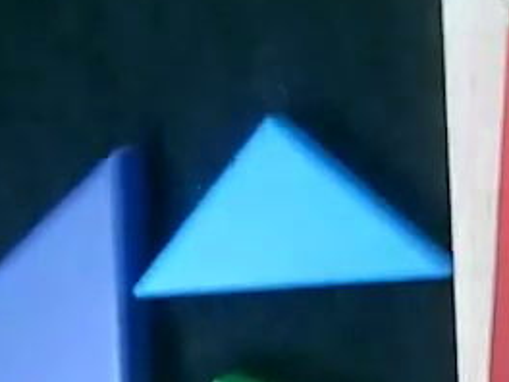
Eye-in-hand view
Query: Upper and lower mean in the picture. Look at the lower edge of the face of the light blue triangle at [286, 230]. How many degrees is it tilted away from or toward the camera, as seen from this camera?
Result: Away by 16°
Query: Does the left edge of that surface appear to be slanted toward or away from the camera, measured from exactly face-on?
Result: Away
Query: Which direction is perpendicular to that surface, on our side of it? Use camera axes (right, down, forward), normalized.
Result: [-0.31, 0.22, -0.92]
